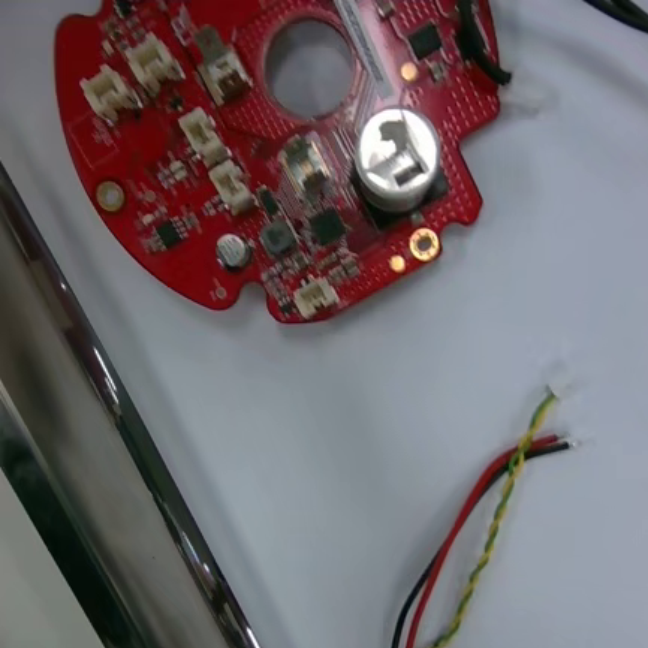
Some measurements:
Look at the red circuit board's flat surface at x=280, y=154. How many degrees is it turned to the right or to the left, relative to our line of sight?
left by 8 degrees

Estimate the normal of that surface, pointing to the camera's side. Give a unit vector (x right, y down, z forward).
x=-0.07, y=-0.01, z=-1.00

